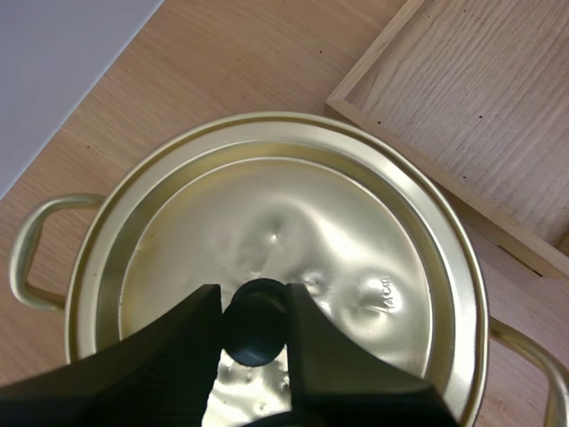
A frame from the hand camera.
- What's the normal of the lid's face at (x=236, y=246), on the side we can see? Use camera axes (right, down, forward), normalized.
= [-0.10, -0.08, -0.99]
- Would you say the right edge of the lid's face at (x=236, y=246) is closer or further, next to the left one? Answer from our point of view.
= Closer
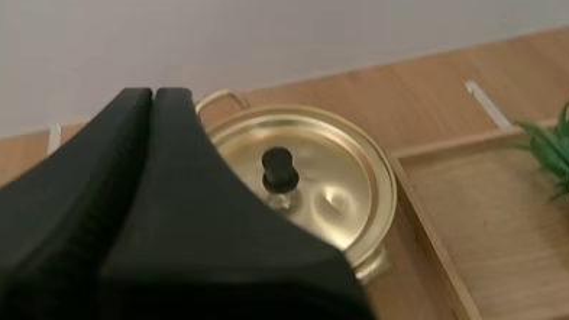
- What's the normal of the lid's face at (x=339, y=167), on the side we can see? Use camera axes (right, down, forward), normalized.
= [-0.02, -0.66, -0.75]
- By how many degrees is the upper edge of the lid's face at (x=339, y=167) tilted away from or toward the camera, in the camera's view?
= Away by 41 degrees
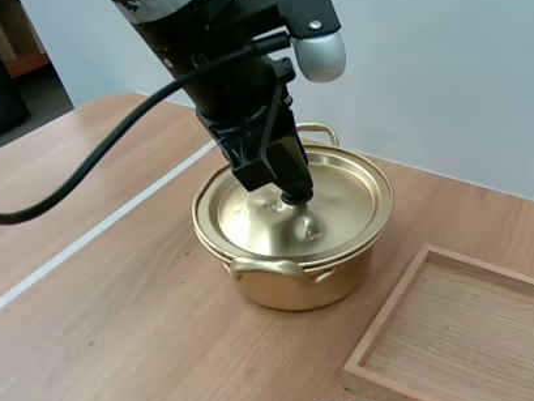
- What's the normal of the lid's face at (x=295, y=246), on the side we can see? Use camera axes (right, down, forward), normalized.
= [-0.14, -0.80, -0.58]
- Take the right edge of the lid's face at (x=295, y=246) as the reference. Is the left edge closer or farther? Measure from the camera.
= Farther
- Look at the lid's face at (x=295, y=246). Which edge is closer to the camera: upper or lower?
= Lower
